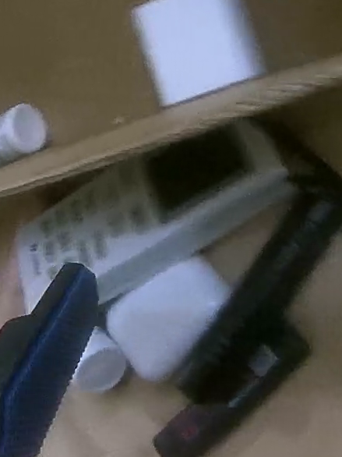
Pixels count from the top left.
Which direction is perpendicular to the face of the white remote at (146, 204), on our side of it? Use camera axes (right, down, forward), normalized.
[-0.51, -0.39, -0.77]
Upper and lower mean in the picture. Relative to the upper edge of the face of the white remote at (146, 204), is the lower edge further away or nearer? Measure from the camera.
Nearer
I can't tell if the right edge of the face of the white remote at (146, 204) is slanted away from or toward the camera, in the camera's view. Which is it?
Toward the camera
